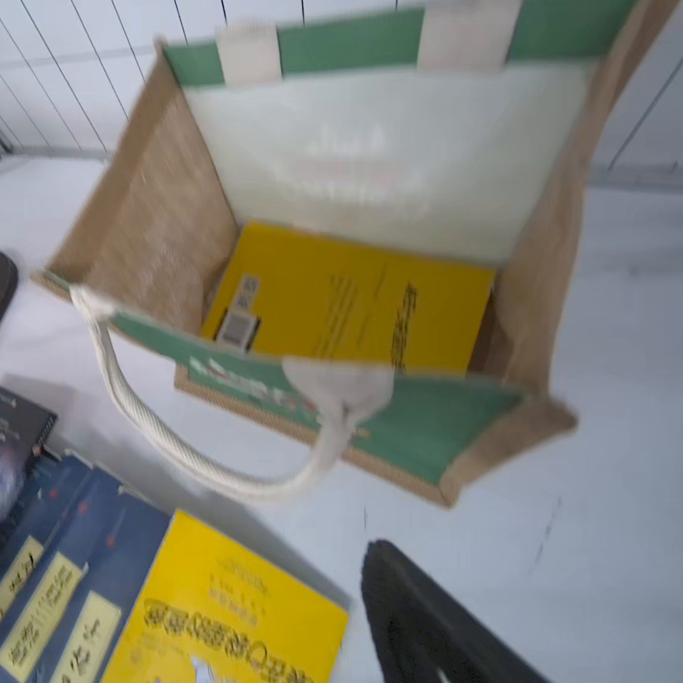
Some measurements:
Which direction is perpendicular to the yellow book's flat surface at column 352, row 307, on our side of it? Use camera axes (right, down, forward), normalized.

[0.00, -0.33, -0.94]

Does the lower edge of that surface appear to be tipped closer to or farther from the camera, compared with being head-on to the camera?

closer

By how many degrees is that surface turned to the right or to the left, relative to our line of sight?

1 degree right

